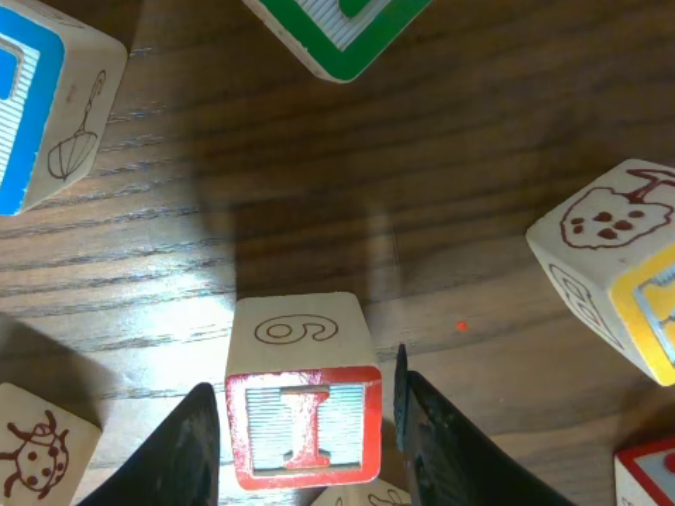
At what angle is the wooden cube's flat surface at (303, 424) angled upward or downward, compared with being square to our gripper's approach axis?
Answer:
6 degrees up.
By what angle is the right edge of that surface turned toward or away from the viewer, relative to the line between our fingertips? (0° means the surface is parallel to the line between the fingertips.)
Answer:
2 degrees away.
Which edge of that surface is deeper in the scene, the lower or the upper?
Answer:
Lower.
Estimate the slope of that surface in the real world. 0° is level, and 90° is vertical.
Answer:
3 degrees.
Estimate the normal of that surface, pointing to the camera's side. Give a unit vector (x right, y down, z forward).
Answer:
x=0.12, y=0.32, z=-0.94
